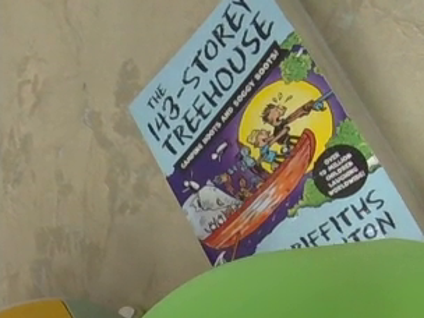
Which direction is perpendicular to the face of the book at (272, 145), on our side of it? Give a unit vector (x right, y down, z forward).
[-0.57, 0.09, -0.82]
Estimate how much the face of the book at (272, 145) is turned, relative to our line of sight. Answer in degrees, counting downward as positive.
4
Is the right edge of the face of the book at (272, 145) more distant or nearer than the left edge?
Nearer.
